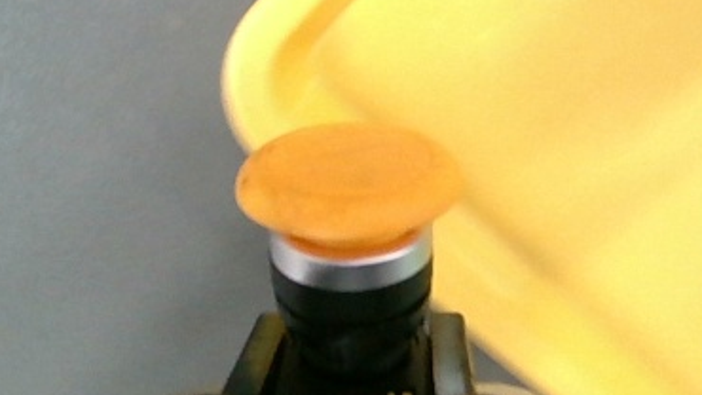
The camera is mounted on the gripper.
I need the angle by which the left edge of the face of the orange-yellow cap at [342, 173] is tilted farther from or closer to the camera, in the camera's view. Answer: 1° farther
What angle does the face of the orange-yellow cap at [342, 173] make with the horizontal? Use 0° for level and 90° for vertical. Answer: 86°
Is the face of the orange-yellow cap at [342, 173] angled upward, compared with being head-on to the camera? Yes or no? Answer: Yes
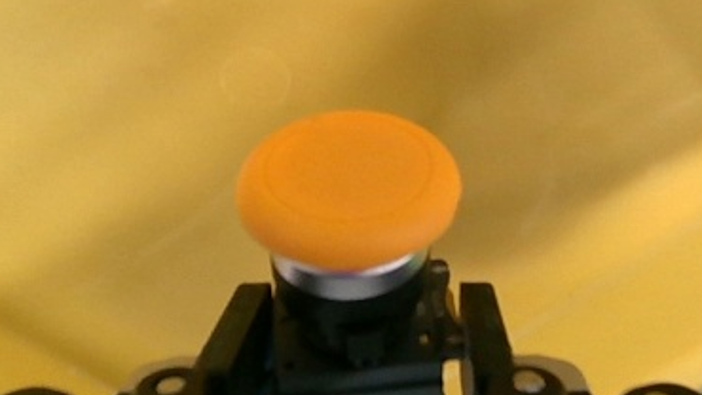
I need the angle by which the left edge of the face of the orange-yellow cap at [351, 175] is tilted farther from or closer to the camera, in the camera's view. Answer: 3° farther
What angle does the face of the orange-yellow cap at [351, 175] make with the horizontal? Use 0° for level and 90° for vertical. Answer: 77°
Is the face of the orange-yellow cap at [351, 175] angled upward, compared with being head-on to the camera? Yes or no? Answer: Yes
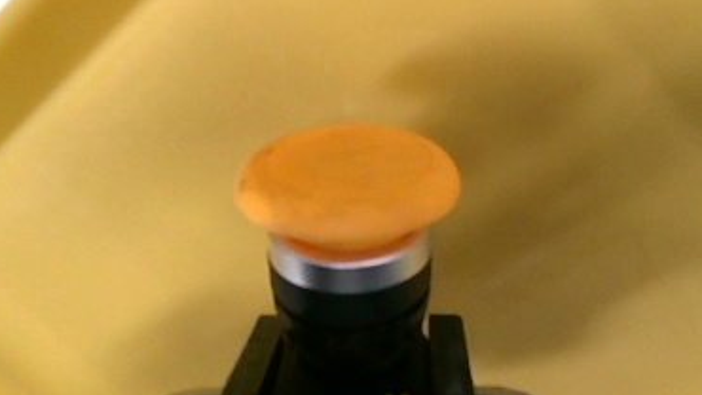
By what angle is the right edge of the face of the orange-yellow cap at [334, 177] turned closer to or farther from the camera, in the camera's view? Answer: 3° farther
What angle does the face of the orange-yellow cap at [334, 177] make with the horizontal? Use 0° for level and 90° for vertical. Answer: 81°
